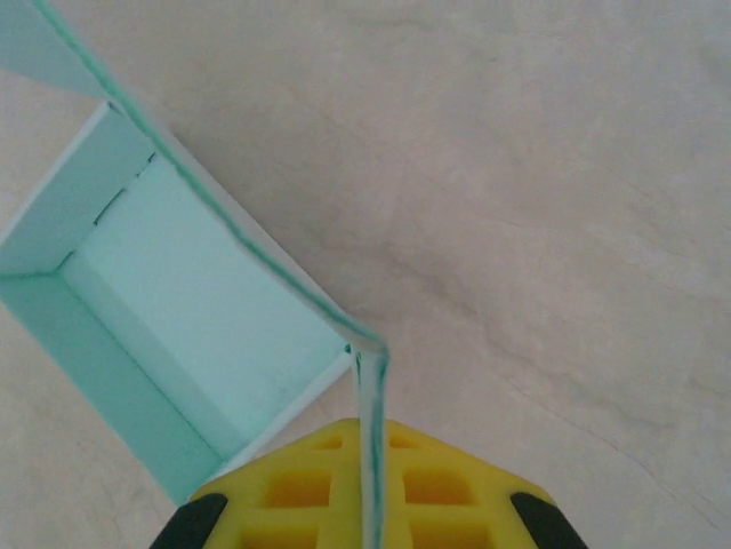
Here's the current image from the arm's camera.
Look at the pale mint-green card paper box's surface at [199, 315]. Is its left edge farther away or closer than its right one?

Farther away.

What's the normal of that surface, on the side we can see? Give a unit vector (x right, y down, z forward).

x=-0.13, y=0.01, z=-0.99

